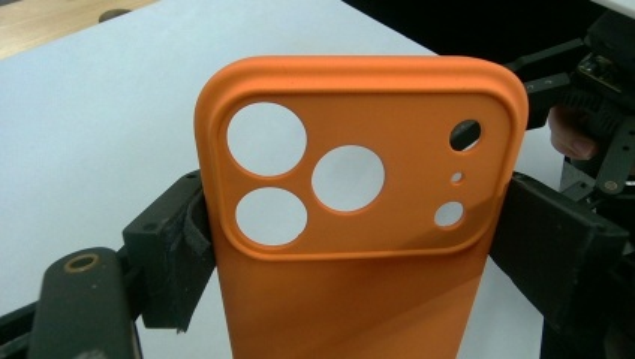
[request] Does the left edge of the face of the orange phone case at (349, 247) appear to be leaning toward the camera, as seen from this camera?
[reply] yep
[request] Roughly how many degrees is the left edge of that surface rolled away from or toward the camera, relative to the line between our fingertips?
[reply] toward by 7°
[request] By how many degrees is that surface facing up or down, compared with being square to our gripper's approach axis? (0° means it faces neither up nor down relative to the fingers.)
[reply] down by 5°
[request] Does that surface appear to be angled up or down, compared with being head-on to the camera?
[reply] down
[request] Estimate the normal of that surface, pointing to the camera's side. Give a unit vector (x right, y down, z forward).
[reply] (0.12, 0.38, -0.92)
